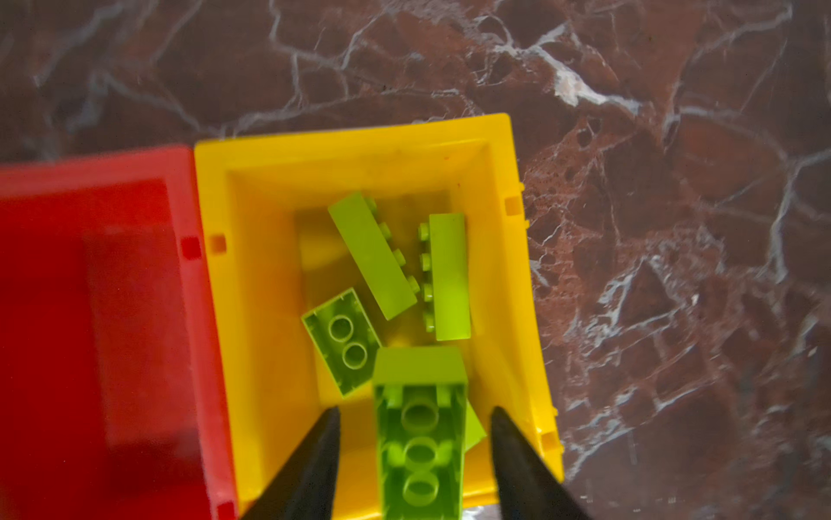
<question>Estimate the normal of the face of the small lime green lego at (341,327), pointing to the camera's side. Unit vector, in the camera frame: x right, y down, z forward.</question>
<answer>x=0.13, y=0.00, z=-0.99</answer>
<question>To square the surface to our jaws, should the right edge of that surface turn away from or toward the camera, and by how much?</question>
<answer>Turn it toward the camera by 7°.</answer>
